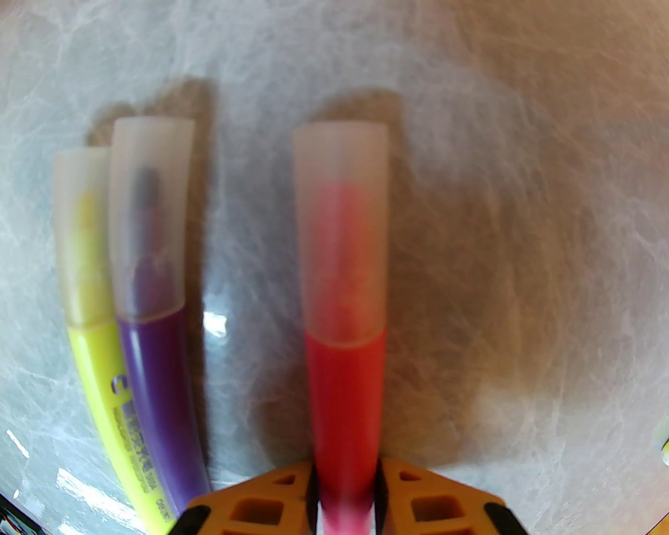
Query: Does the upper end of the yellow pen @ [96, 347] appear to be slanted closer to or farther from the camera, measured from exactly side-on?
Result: closer to the camera
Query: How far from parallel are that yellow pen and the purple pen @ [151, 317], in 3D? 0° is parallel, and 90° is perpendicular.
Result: 2 degrees
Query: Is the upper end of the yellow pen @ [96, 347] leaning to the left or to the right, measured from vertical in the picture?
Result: to the left
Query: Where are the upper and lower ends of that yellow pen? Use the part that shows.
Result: [82, 148] and [166, 533]
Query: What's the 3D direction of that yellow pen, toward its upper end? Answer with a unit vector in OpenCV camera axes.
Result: x=0.09, y=-0.96, z=-0.26
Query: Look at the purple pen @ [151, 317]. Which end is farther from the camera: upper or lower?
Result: the lower end
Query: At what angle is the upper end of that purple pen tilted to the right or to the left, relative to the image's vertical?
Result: 6 degrees to the left
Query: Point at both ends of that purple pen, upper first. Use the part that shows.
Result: [151, 116] and [195, 512]
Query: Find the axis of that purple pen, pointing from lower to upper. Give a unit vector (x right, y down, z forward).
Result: x=0.07, y=-0.97, z=-0.23
